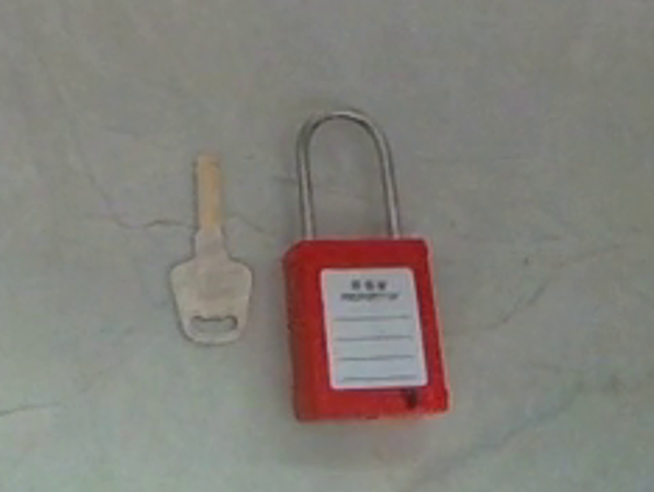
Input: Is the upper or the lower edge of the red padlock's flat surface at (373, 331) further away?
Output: The upper edge.
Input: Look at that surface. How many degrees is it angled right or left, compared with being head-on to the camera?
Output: 18° right.
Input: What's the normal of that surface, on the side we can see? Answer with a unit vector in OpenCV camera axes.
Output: (0.27, -0.19, -0.94)
